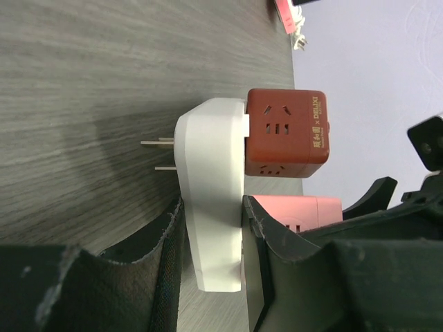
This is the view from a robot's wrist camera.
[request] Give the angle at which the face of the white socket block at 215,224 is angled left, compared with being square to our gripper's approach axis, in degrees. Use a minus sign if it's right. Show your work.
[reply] Normal (right, down, forward): [-0.05, 0.58, -0.81]
Fingers: [-0.01, -0.77, 0.64]
Result: 3
